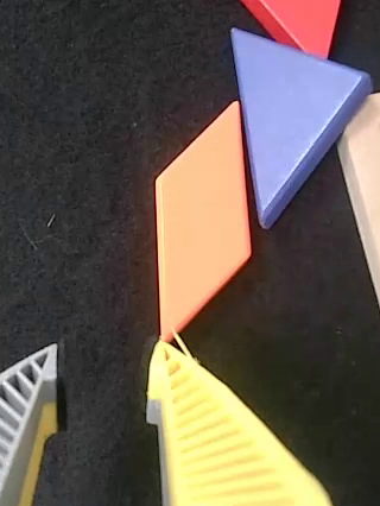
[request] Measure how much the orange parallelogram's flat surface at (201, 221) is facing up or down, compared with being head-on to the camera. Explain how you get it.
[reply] Normal (right, down, forward): (-0.05, -0.36, -0.93)
Result: 24 degrees up
